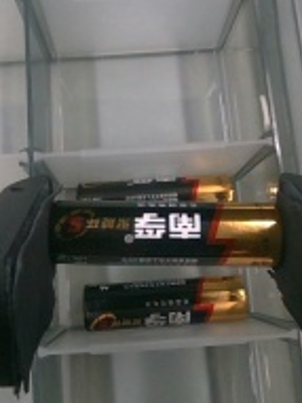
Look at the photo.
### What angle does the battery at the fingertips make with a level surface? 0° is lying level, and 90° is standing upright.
0 degrees

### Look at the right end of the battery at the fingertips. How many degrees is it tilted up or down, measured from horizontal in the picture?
1 degree down

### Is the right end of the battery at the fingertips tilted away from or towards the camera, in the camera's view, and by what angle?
4 degrees away

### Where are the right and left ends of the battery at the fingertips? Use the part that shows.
<279, 236> and <50, 231>

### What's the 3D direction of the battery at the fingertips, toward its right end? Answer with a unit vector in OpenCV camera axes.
[1.00, 0.02, 0.04]

